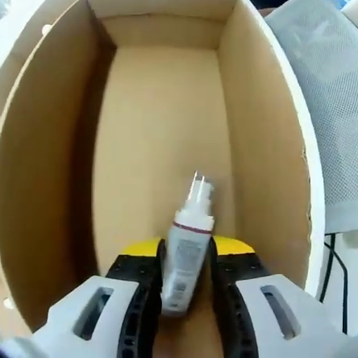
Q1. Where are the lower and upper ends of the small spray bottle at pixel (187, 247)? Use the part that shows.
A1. (169, 317) and (203, 174)

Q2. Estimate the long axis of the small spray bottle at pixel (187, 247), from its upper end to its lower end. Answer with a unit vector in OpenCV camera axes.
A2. [-0.24, 0.92, -0.30]

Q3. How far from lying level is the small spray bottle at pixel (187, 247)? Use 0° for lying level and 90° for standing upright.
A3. 9 degrees

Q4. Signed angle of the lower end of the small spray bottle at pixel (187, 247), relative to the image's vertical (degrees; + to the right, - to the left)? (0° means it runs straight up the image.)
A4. -13

